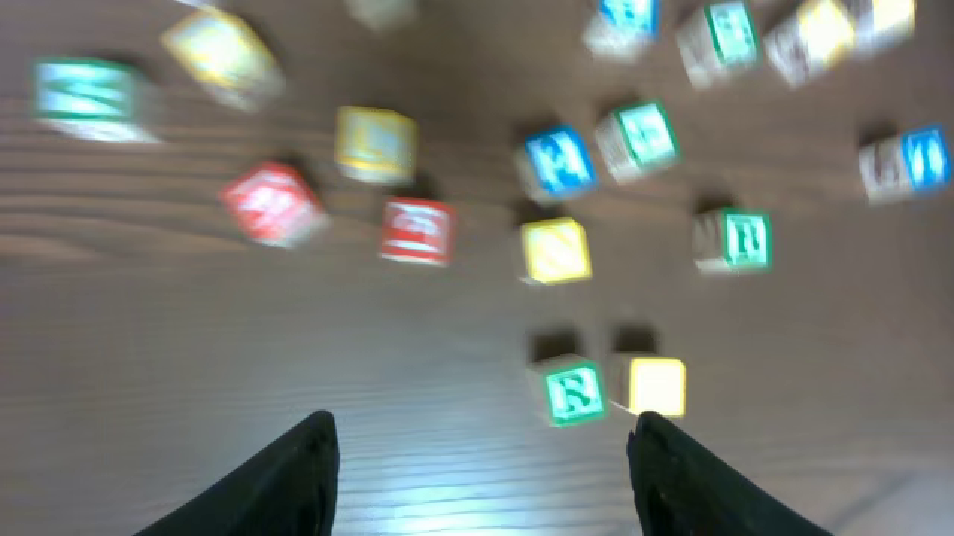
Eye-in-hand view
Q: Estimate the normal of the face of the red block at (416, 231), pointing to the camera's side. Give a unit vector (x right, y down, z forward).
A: (0.13, -0.05, -0.99)
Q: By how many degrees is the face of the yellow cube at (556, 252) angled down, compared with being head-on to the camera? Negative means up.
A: -4
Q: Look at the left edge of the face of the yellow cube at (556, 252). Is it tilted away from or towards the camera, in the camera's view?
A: Towards.
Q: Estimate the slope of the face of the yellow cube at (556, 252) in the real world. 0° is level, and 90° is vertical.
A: 1°.
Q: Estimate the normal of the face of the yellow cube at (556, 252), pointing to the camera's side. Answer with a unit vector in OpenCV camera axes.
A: (0.14, -0.04, -0.99)
